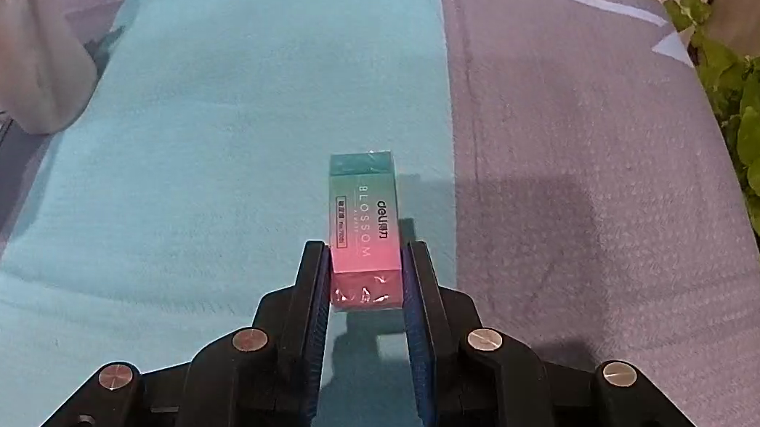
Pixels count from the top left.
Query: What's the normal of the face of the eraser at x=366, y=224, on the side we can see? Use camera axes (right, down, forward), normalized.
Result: [-0.04, -0.40, -0.92]
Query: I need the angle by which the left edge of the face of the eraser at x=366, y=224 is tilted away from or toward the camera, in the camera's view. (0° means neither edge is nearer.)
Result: 4° away
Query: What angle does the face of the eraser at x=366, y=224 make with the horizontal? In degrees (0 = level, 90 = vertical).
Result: 4°
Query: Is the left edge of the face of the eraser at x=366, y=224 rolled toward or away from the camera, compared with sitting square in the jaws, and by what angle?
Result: 4° away
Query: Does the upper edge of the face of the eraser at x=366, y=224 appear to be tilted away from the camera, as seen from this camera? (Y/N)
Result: Y
